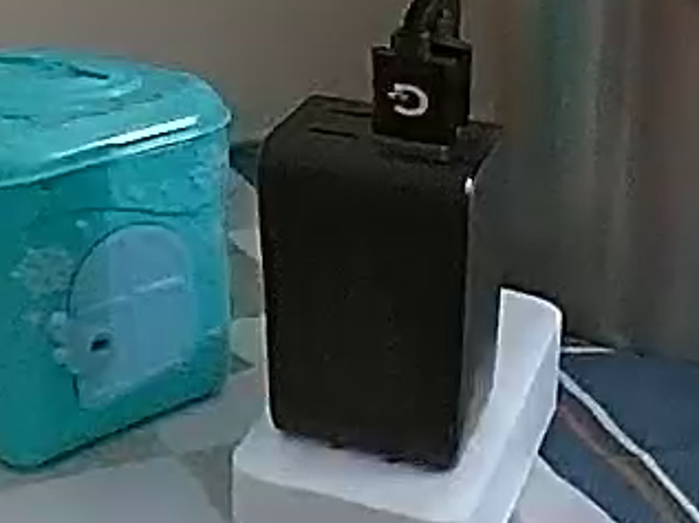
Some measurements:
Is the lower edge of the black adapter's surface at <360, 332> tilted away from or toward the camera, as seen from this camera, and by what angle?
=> 27 deg away from the camera.
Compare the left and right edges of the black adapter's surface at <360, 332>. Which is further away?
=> The left edge.
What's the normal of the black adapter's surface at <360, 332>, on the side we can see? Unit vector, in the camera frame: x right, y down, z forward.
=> (-0.24, 0.40, -0.88)
